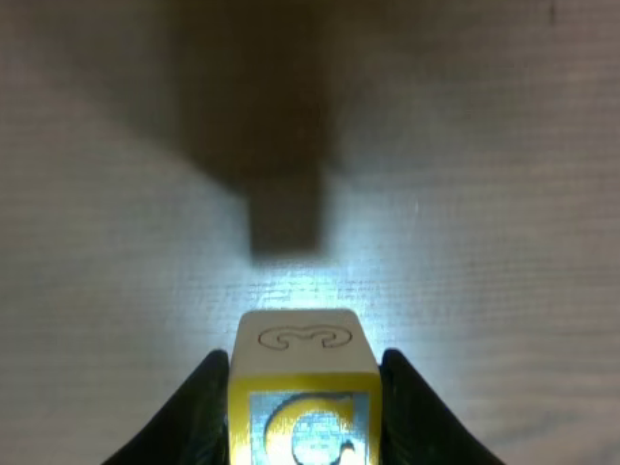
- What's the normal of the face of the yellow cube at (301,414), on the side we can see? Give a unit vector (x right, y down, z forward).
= (0.08, 0.06, -1.00)
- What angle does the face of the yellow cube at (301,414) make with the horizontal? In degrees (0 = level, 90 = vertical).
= 19 degrees
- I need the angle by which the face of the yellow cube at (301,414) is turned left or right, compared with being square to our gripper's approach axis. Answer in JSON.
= {"direction": "right", "degrees": 3}
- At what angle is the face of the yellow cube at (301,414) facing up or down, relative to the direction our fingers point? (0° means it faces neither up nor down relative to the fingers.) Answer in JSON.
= {"direction": "up", "degrees": 24}
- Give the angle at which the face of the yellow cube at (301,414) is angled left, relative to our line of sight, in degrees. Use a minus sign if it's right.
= -4
